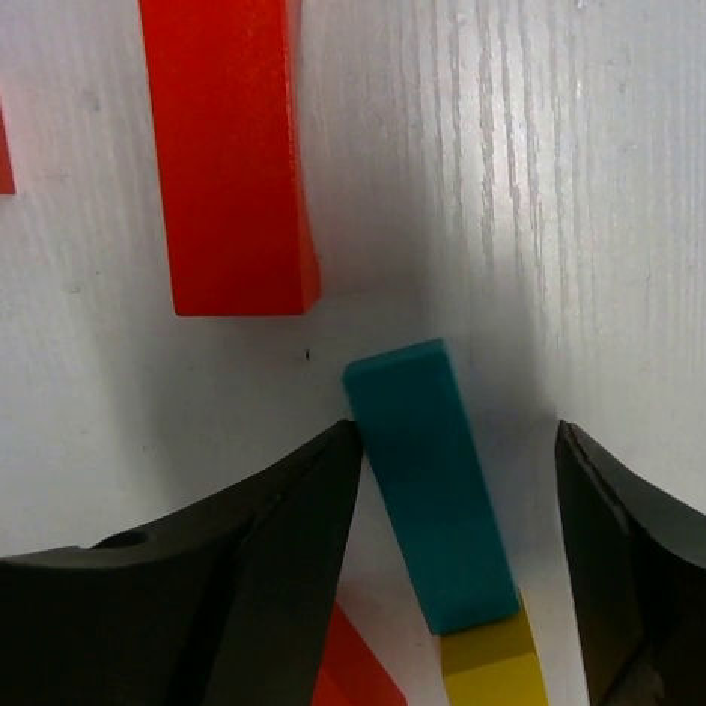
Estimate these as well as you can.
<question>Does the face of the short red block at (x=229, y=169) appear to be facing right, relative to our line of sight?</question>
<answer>Nope</answer>
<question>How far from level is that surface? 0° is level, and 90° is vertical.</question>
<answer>1 degree</answer>
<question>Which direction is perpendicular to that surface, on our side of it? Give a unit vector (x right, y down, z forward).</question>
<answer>x=-0.08, y=0.24, z=-0.97</answer>
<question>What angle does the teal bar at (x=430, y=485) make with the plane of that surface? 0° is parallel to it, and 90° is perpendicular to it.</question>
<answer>3 degrees</answer>
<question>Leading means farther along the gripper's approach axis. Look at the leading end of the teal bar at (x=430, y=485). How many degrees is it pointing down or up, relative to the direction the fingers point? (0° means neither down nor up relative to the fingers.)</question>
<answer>54 degrees up</answer>
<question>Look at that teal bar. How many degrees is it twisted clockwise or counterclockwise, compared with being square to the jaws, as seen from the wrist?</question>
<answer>18 degrees counterclockwise</answer>
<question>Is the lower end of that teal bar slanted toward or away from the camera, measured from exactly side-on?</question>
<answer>Away</answer>
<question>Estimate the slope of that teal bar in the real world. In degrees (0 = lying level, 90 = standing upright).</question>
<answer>2 degrees</answer>
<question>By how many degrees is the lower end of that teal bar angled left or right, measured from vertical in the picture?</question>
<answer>17 degrees right</answer>
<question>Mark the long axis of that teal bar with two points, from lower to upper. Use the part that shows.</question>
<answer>(x=473, y=630) and (x=390, y=351)</answer>
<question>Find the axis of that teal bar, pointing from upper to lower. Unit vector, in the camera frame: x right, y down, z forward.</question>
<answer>x=0.29, y=0.94, z=0.16</answer>
